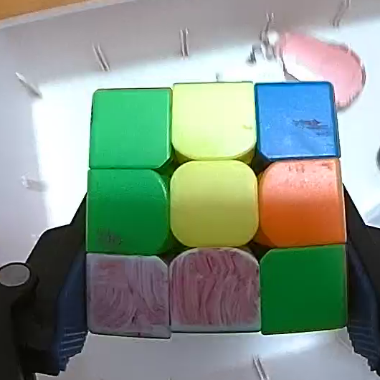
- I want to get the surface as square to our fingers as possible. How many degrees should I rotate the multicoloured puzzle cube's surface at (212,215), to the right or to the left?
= Turn it 3 deg right
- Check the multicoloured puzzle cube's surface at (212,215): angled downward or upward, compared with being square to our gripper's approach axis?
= Up
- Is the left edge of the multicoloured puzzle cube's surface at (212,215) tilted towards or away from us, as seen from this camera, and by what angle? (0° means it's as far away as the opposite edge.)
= 1 deg away
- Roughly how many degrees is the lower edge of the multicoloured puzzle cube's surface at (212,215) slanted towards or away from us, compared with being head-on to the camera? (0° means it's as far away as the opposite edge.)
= 3 deg towards
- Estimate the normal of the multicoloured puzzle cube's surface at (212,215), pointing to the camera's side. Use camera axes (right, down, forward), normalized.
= [-0.07, -0.11, -0.99]
